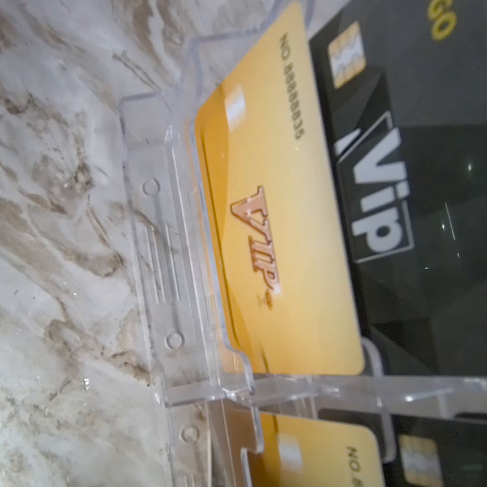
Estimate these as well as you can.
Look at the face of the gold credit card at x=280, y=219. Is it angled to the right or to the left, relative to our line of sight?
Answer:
left
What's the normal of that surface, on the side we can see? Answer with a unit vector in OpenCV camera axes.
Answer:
(-0.70, -0.05, -0.71)
